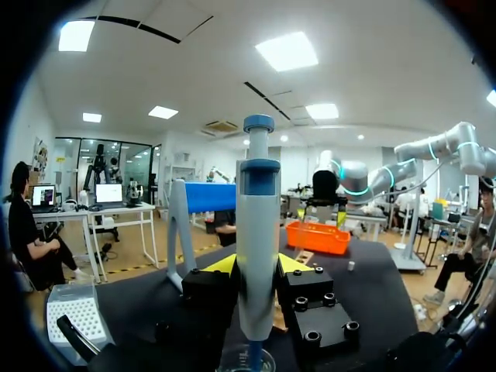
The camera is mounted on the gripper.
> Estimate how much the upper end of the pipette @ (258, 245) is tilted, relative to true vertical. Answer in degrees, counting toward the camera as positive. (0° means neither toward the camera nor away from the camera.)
-4
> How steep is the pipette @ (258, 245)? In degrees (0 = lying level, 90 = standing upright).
85°
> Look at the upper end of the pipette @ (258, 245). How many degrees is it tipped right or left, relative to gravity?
left by 3°
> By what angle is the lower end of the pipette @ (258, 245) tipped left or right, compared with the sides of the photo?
0°
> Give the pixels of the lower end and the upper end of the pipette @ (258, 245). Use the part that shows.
(256, 371) and (258, 114)
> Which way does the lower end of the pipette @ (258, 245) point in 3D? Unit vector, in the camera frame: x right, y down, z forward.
x=-0.01, y=1.00, z=-0.06
